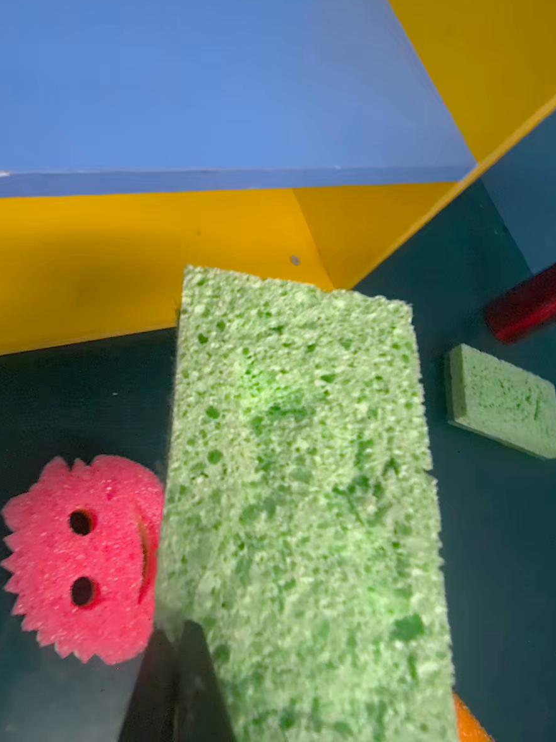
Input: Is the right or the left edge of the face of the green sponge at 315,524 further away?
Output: Right.
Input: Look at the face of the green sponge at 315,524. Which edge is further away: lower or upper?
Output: Upper.
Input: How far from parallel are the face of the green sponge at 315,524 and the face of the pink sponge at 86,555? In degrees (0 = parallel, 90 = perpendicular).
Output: 15 degrees.
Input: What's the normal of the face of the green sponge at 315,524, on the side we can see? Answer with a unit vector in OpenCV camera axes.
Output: (0.27, -0.47, -0.84)
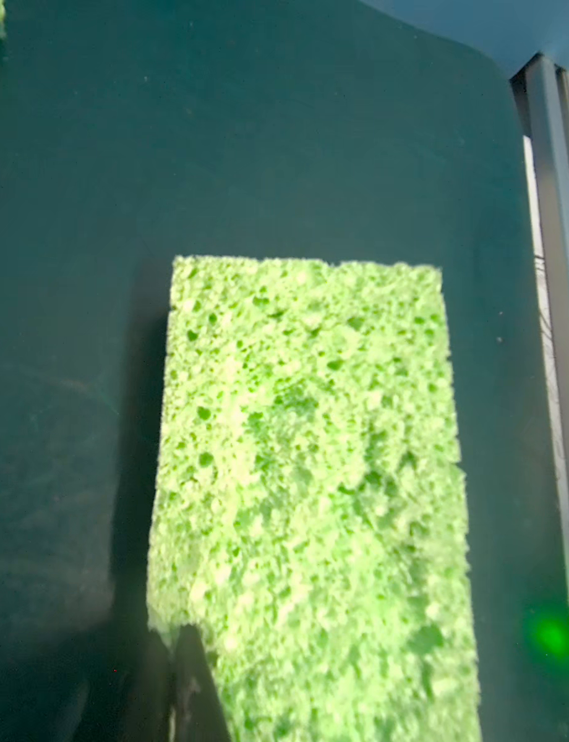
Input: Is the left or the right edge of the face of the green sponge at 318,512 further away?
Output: Right.
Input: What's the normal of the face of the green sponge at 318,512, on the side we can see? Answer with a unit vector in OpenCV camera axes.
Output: (0.28, -0.38, -0.88)
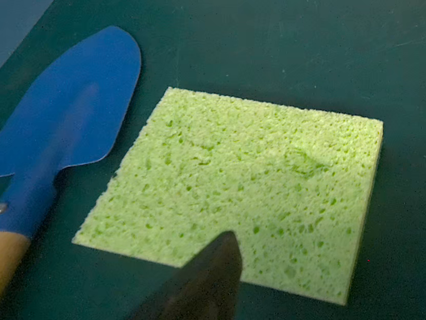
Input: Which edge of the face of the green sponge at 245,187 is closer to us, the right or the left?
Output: Right.
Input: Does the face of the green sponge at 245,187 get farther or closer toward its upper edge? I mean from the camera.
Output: Farther.
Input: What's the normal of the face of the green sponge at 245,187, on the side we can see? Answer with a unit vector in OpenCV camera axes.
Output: (-0.43, -0.36, -0.83)
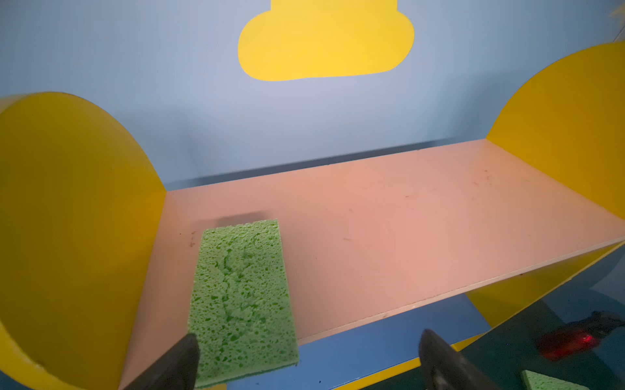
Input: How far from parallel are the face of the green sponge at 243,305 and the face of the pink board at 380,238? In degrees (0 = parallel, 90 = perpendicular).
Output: 2 degrees.
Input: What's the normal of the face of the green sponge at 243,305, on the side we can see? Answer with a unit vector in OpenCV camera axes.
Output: (0.06, -0.76, -0.65)
